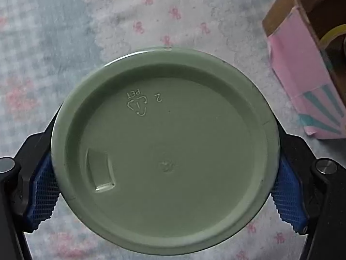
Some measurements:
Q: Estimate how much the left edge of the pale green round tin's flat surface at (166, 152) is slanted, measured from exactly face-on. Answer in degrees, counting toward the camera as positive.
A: 1
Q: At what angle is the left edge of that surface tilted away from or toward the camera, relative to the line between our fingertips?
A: 0 deg
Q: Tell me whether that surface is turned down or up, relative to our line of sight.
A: down
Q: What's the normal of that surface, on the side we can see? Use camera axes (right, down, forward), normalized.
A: [0.04, 0.22, -0.97]
